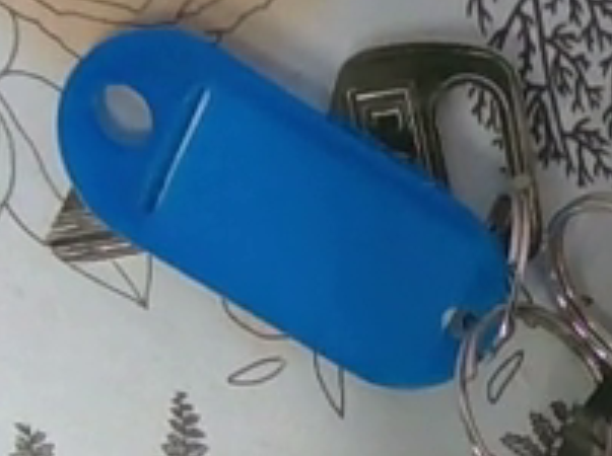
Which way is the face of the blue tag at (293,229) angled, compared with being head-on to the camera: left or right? left
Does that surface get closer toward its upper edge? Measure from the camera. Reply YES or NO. YES
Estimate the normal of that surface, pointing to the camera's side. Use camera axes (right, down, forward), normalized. x=-0.24, y=0.23, z=-0.94
